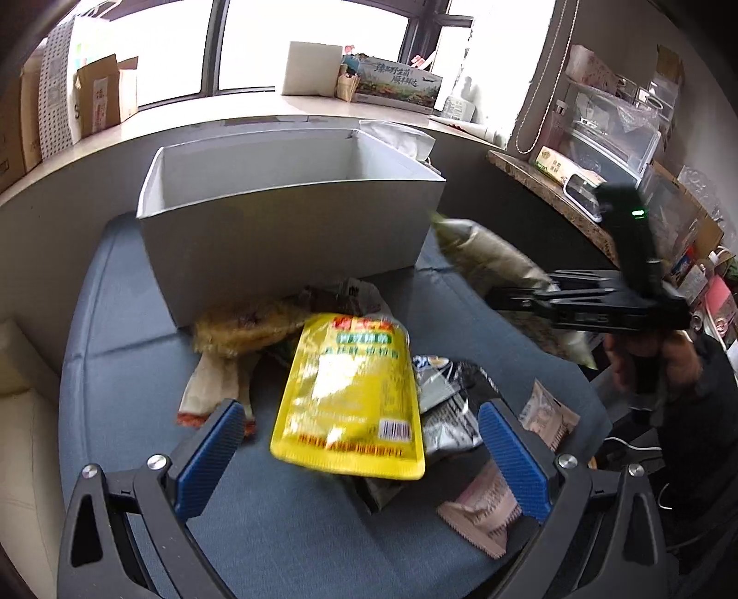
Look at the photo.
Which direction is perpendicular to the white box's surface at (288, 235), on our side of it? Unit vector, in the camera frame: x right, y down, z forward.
x=0.51, y=0.67, z=-0.53
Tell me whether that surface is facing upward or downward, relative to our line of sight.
Downward
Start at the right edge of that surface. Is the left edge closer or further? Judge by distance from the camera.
Closer
